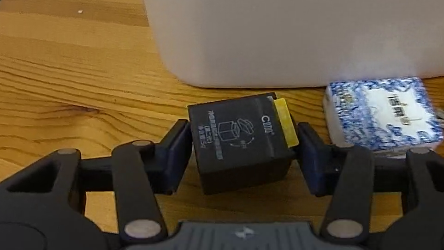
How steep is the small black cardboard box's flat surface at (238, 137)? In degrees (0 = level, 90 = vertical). 4°.
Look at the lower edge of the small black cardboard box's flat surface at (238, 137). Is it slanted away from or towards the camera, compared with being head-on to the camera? Towards.
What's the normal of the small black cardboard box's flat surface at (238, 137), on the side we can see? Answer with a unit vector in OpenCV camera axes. (-0.03, -0.42, -0.90)
